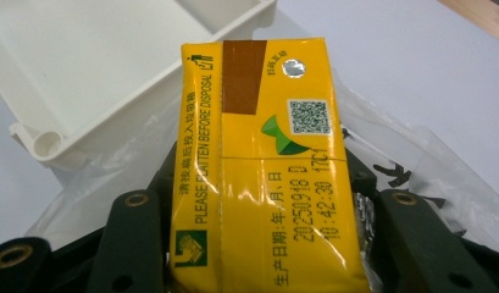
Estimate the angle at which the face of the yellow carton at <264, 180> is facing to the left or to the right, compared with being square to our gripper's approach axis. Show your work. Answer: Normal (right, down, forward): (-0.03, -0.36, -0.93)
Fingers: (-0.04, -0.31, 0.95)
Result: left by 5°
